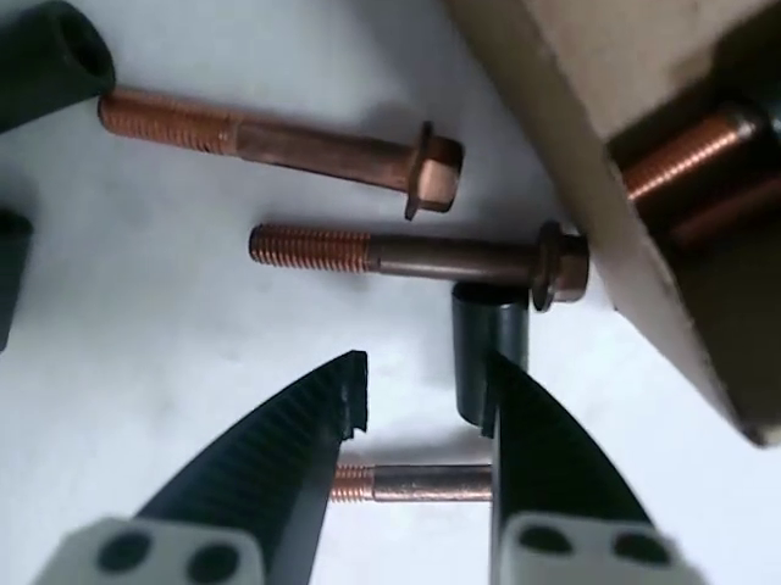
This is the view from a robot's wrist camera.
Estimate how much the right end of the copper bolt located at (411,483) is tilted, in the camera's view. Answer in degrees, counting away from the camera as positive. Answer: 0
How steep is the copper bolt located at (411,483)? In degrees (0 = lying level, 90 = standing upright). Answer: 2 degrees
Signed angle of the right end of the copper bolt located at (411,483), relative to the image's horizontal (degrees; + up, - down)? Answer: 0
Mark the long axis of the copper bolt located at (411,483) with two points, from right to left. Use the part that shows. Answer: (490,483) and (331,484)
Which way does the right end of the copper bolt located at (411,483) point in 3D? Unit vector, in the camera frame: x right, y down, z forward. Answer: x=1.00, y=-0.01, z=-0.03
